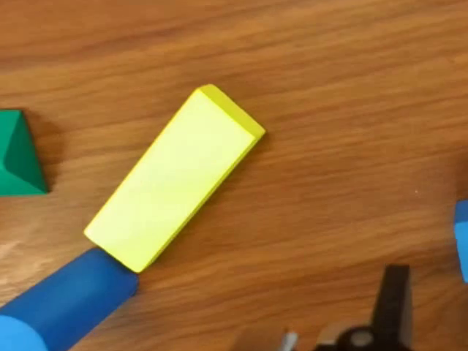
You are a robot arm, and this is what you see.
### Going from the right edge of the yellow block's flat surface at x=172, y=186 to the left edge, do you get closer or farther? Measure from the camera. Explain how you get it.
Normal (right, down, forward): (-0.36, 0.33, -0.87)
Result: farther

